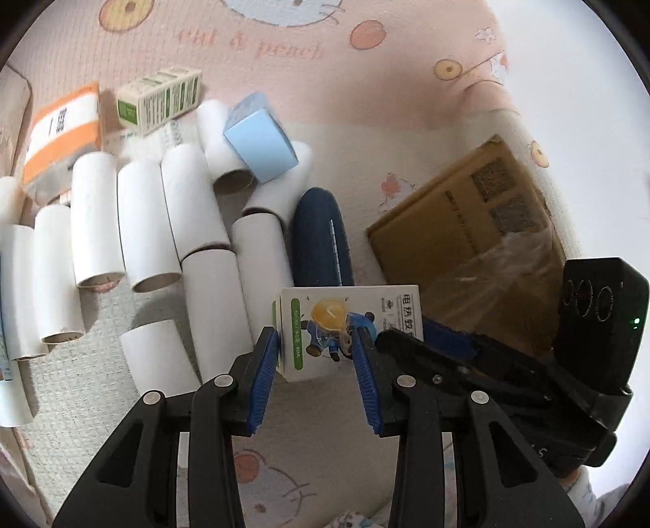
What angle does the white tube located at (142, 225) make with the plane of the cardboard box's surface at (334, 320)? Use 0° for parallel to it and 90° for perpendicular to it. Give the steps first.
Ends: lower (154, 290); upper (138, 160)
Axis, upper to lower (right, down, forward): [0.37, 0.92, -0.13]
Other normal: [0.30, -0.36, -0.88]
Result: 6 deg
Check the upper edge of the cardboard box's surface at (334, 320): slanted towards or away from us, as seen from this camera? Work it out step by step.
Normal (right, down, forward): [0.30, -0.36, -0.88]
Result: away from us
